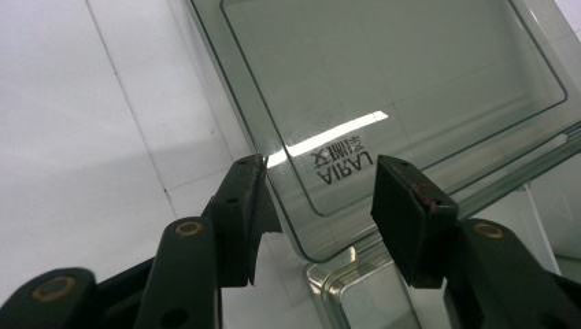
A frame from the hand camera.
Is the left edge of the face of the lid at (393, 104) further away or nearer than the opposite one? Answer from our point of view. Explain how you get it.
Normal (right, down, forward): x=0.30, y=-0.10, z=-0.95
Result: nearer
